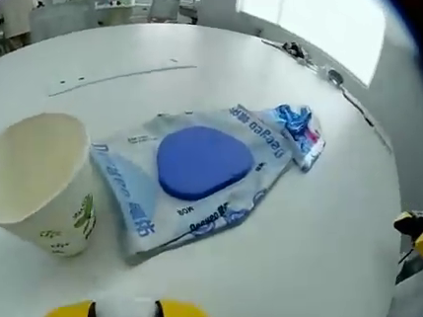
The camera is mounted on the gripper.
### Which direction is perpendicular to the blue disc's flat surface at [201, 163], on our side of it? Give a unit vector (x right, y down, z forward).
(0.34, -0.66, -0.67)

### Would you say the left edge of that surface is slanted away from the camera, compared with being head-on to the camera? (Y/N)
N

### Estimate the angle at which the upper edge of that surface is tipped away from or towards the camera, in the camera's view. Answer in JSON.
{"direction": "away", "degrees": 43}

